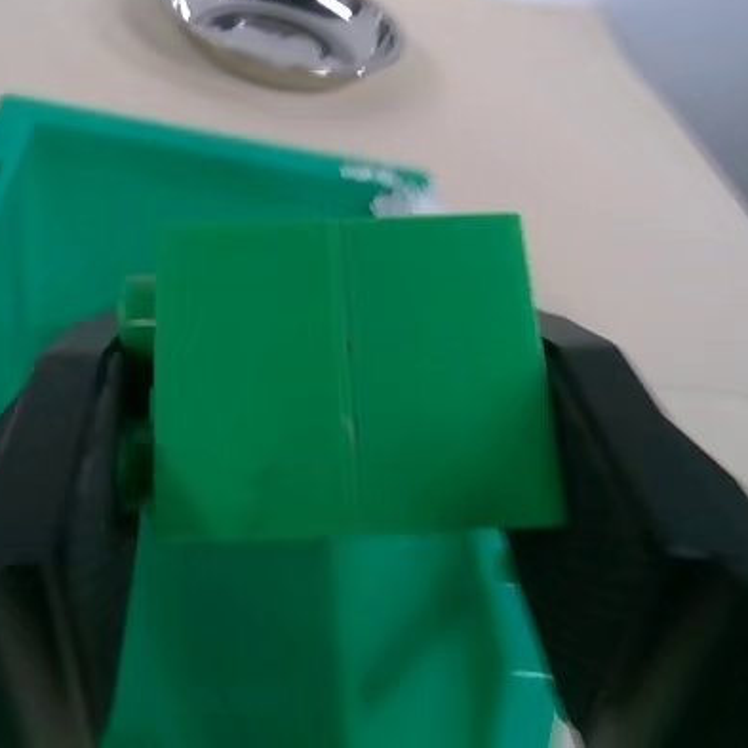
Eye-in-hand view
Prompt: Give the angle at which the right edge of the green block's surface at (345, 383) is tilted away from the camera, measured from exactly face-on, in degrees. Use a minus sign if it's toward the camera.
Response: 2

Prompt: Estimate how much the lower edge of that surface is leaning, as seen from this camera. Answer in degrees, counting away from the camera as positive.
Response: -8

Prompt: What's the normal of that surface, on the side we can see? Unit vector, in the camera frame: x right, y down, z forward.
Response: [0.08, -0.15, -0.98]

